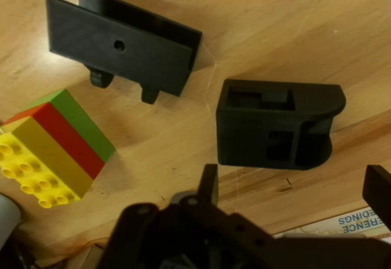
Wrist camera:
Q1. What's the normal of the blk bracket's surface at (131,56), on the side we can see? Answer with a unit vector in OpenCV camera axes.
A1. [-0.16, 0.59, -0.79]

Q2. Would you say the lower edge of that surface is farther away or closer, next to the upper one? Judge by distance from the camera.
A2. farther away

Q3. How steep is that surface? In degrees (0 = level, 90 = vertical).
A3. 2°

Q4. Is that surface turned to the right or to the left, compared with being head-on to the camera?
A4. left

